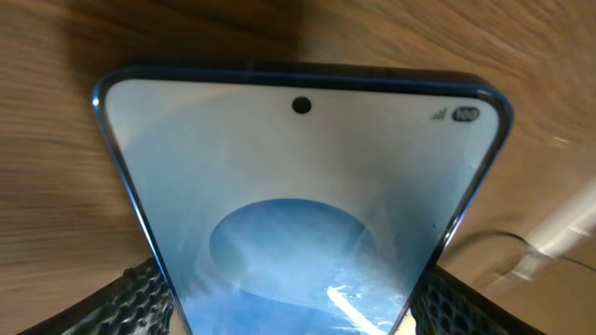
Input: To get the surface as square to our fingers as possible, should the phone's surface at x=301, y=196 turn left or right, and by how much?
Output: turn it right by 1 degree
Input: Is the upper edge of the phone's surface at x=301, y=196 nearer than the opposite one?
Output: yes
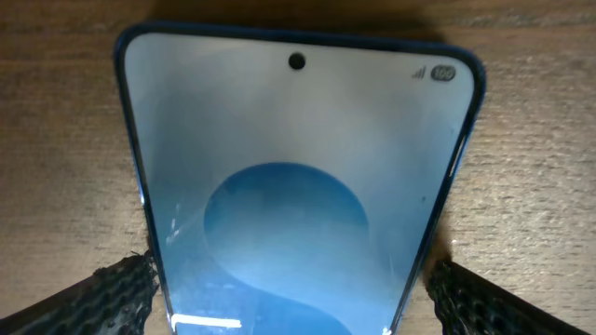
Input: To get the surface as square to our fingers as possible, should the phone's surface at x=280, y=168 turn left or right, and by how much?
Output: turn it right by 3 degrees
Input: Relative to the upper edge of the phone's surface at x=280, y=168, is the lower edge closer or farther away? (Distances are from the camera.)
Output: farther away
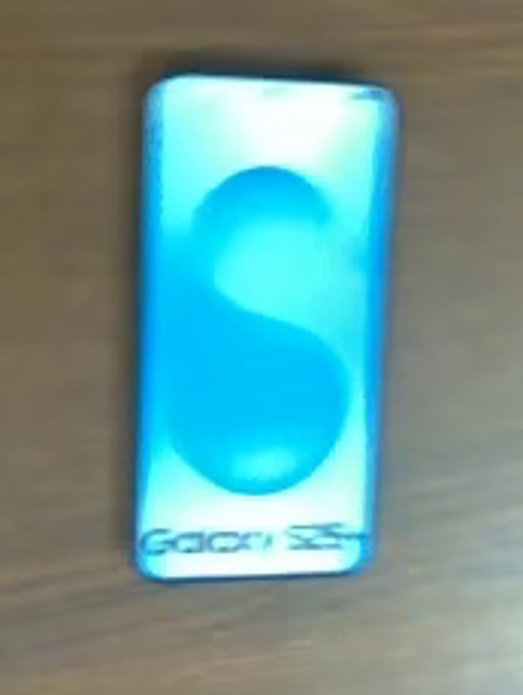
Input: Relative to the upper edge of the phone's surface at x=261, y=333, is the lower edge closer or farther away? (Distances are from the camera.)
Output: farther away
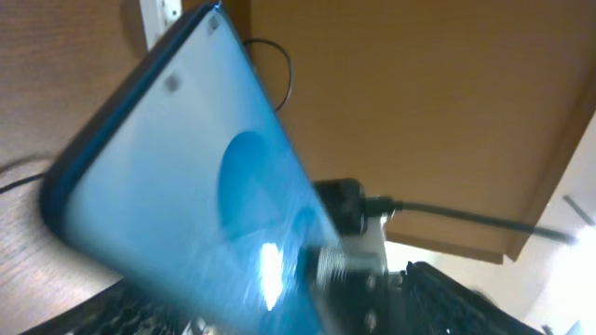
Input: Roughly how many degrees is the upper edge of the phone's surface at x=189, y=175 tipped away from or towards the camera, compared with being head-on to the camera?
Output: away by 6 degrees
